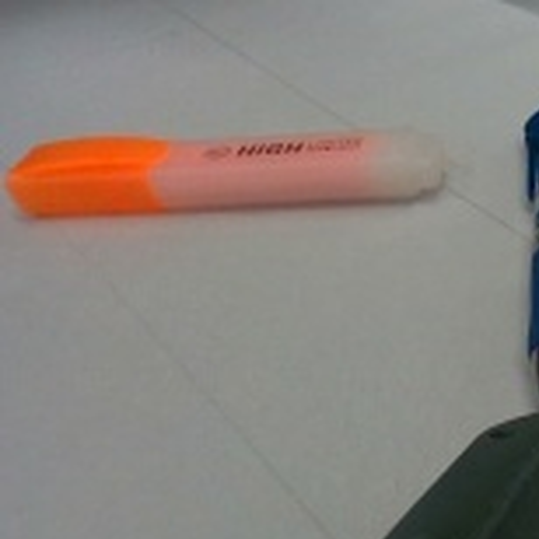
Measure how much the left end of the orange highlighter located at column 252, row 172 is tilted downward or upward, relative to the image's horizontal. down by 2 degrees
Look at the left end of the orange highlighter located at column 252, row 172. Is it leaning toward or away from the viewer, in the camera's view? away
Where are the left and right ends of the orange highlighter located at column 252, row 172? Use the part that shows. column 4, row 180 and column 444, row 163
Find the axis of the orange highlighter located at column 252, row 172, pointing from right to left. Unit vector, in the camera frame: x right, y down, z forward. (-0.89, 0.10, 0.44)
